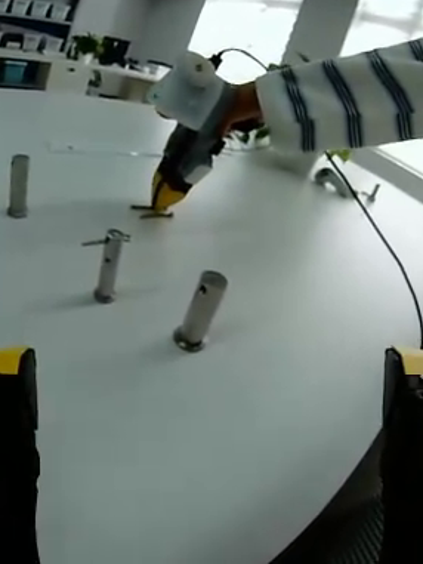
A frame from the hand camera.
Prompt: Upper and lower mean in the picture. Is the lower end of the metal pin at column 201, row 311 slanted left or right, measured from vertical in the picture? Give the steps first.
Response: Ends: lower column 184, row 350; upper column 218, row 272
Result: left

